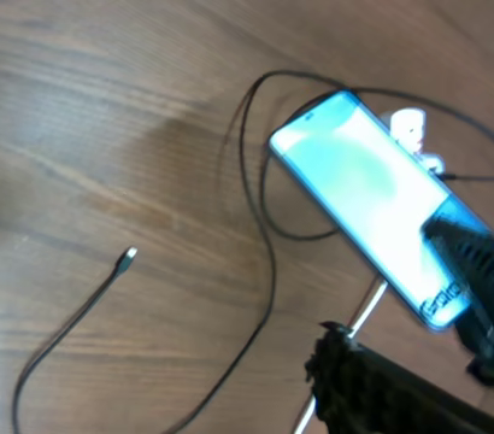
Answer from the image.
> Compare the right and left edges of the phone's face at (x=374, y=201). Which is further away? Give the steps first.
Normal (right, down, forward): [0.29, -0.29, -0.91]
Result: right
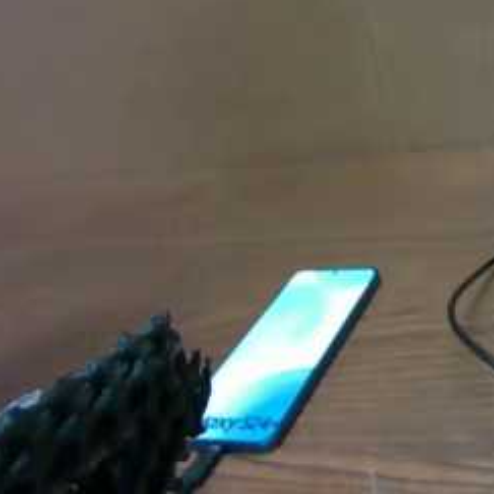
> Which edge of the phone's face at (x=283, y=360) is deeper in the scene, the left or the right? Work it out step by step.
Normal (right, down, forward): [-0.38, -0.82, -0.43]
Result: left
